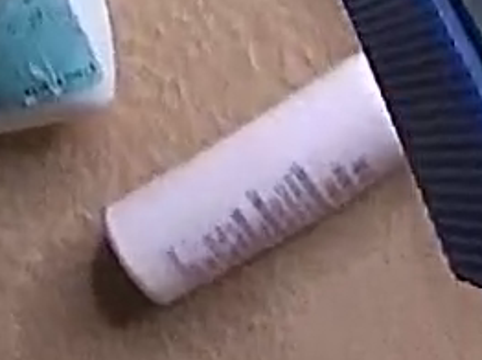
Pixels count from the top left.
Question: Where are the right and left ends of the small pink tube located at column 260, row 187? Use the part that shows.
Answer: column 393, row 99 and column 123, row 268

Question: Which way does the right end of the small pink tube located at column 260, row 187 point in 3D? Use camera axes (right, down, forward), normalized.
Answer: x=0.83, y=-0.54, z=-0.11

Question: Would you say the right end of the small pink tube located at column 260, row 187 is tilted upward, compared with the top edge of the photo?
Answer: yes

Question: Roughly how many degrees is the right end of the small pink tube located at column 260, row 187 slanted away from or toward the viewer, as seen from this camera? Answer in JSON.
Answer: {"direction": "toward", "degrees": 6}

